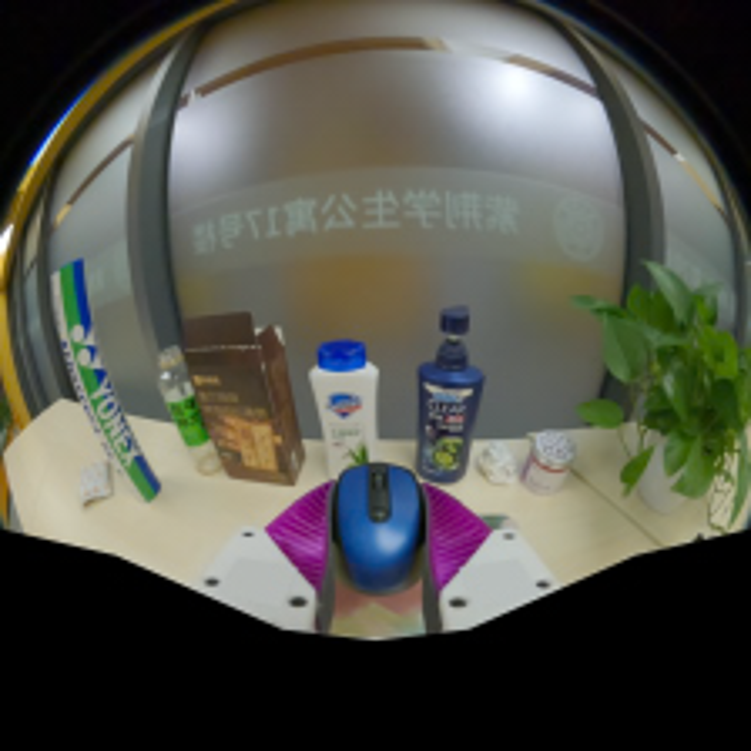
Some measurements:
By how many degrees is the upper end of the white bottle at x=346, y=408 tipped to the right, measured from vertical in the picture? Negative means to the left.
-4
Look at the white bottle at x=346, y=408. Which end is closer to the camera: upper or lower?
Upper.
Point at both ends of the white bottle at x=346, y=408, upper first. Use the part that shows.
x=342, y=340 and x=352, y=476
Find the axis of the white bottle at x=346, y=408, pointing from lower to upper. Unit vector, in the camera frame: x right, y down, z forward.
x=-0.01, y=-0.90, z=-0.43
